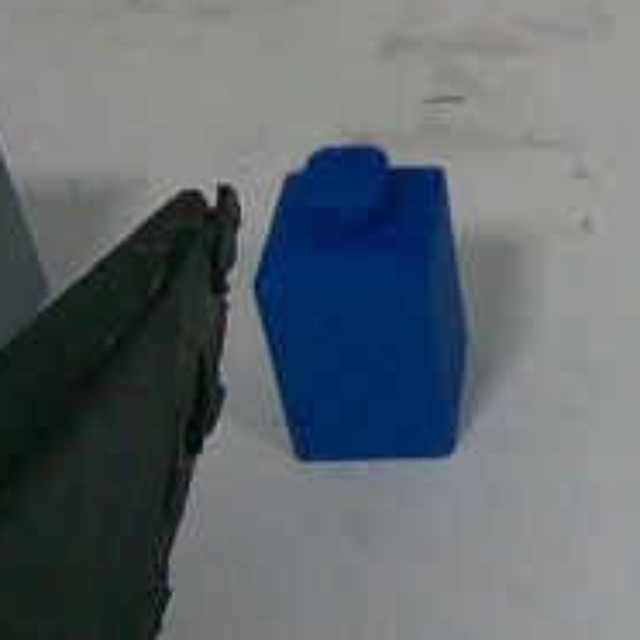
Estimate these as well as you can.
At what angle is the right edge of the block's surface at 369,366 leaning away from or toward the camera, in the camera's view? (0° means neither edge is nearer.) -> 8 degrees toward
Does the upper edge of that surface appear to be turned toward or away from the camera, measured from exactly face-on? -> Toward
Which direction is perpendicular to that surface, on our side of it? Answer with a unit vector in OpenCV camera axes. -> x=-0.11, y=0.76, z=-0.64
